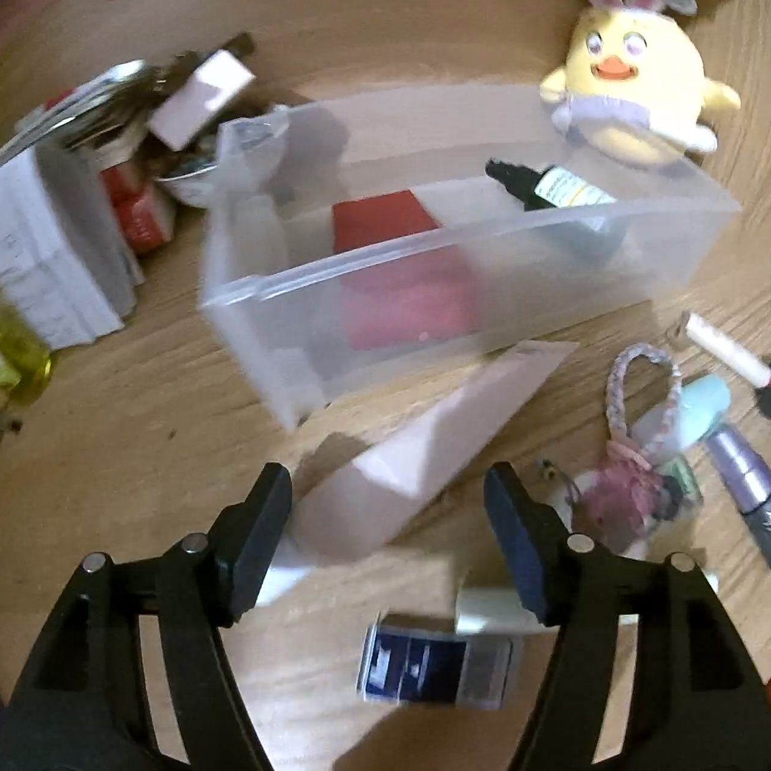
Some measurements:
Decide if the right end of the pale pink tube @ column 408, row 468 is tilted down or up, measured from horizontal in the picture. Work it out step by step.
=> Ends: right column 562, row 330; left column 244, row 591
Result: Up.
